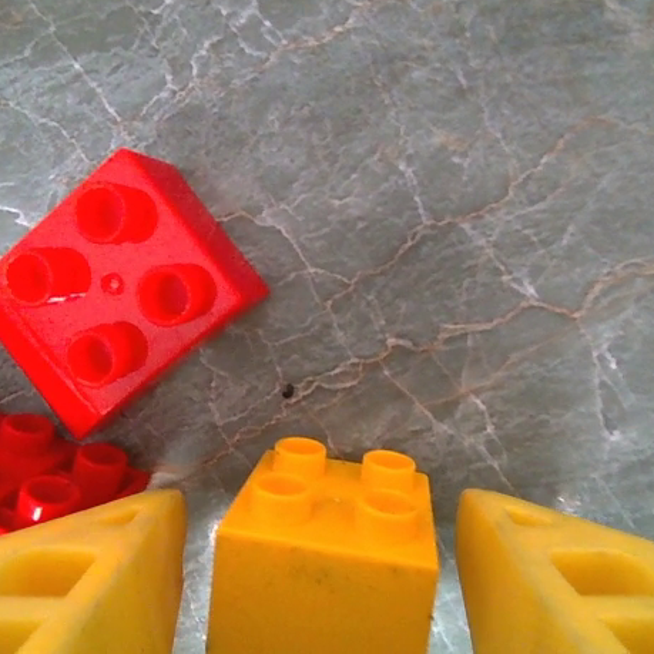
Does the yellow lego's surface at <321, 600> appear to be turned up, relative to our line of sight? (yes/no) no
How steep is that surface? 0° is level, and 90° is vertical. 1°
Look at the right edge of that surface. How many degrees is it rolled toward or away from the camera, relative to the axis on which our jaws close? toward the camera by 7°
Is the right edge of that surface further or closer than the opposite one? closer
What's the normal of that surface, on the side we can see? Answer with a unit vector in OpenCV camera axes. [-0.12, 0.13, -0.98]
